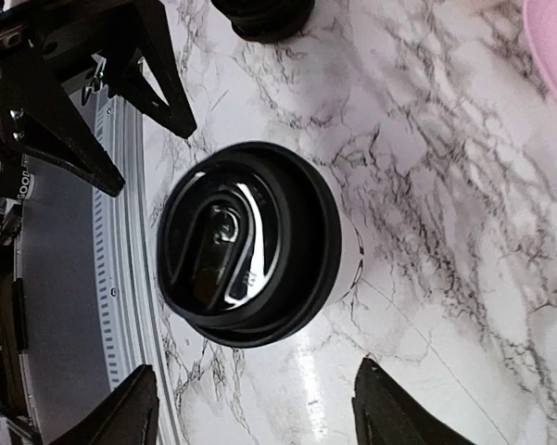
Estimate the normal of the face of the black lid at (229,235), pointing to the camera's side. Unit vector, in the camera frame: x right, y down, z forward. [-0.53, -0.12, -0.84]
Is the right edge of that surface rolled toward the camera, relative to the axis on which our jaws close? yes
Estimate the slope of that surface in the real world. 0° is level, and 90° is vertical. 4°
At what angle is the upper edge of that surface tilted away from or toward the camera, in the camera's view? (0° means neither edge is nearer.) 7° away from the camera
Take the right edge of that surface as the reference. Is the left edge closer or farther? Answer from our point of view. farther
